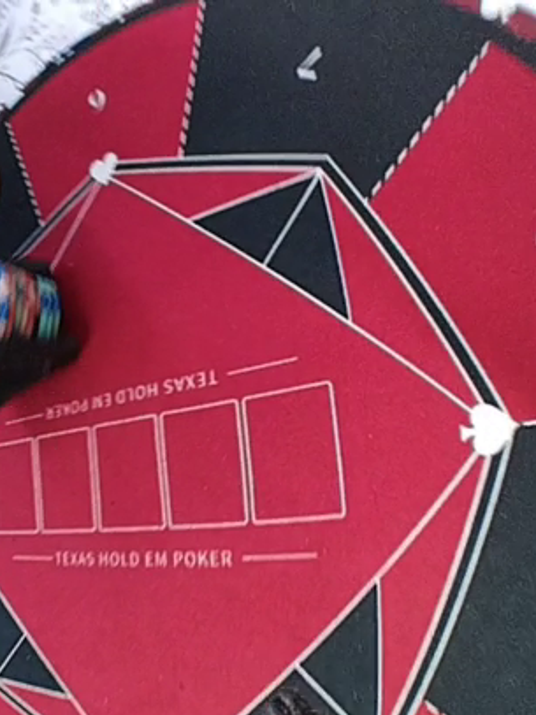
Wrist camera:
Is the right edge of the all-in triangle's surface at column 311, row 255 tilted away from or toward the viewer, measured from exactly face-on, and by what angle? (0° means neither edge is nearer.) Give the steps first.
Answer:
Normal (right, down, forward): x=-0.44, y=-0.15, z=-0.89
Result: Toward the viewer by 23 degrees.
